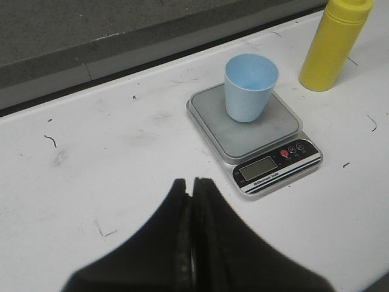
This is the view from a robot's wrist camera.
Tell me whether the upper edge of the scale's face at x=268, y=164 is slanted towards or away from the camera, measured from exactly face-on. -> away
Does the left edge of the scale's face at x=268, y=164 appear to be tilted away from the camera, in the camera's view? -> no
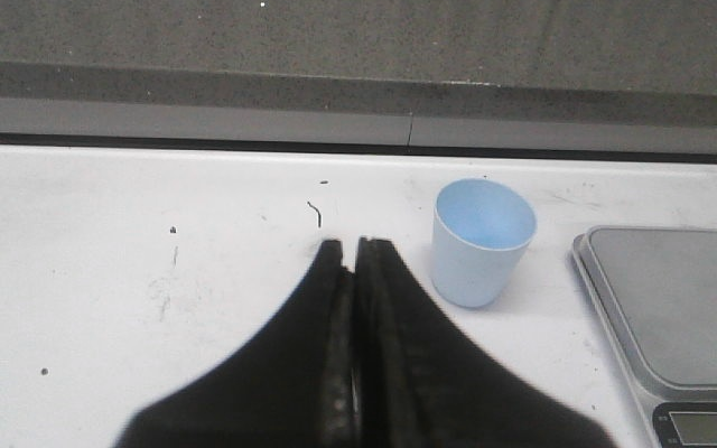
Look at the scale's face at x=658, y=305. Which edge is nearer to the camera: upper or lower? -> lower
